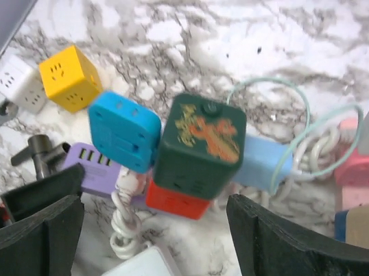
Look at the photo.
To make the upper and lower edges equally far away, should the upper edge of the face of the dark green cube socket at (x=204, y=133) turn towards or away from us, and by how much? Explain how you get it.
Normal (right, down, forward): x=0.10, y=-0.51, z=-0.85
Result: turn it towards us by 32 degrees
